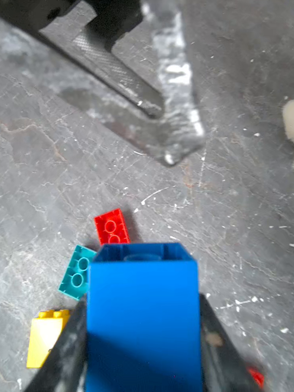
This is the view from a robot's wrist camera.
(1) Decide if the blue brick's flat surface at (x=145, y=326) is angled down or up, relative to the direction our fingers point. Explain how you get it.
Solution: Normal (right, down, forward): (-0.02, 0.05, -1.00)
Fingers: (0.01, -0.57, 0.82)
Result: Up.
